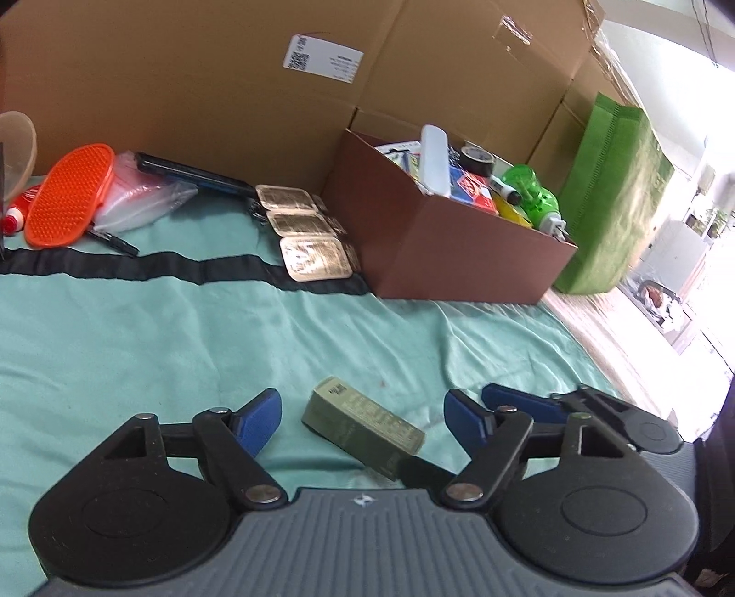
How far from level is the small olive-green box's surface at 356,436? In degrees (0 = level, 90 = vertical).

88°

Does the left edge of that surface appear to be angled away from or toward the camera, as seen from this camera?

away from the camera

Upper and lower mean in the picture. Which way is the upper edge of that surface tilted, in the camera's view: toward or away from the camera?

toward the camera

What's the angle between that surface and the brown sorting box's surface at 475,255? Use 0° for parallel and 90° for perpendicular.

54°

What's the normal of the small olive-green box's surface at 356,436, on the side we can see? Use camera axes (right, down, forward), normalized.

[-0.45, 0.32, -0.83]

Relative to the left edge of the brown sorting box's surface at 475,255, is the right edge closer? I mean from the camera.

no

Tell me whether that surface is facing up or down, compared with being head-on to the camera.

down

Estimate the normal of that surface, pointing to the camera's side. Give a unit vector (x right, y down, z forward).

[0.37, 0.67, -0.64]

